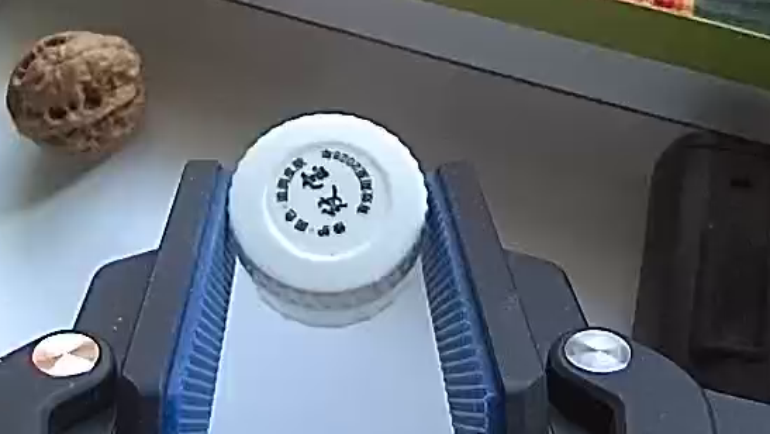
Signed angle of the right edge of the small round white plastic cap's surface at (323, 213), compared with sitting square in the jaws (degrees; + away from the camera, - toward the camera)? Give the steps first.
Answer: Normal (right, down, forward): x=0.01, y=-0.37, z=-0.93
Line between the fingertips: x=1.00, y=-0.01, z=0.08
Result: -3
